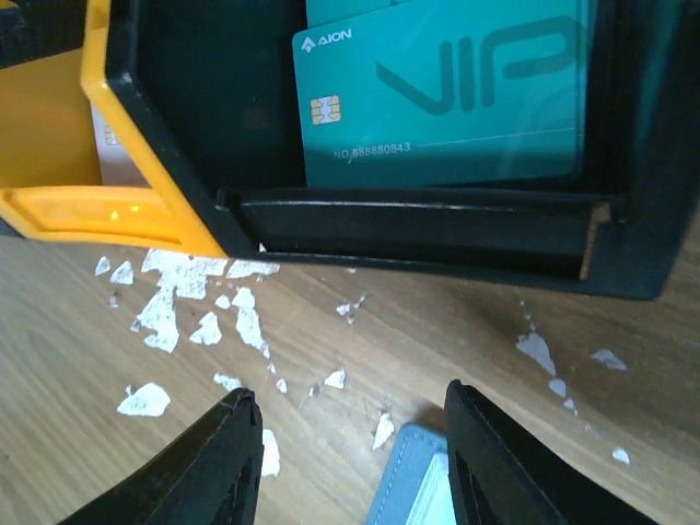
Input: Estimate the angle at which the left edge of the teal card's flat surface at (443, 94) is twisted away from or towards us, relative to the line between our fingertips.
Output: Away by 26°
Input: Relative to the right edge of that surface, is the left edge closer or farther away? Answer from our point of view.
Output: Farther away
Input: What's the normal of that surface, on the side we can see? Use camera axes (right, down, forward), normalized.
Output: [-0.44, 0.13, -0.89]
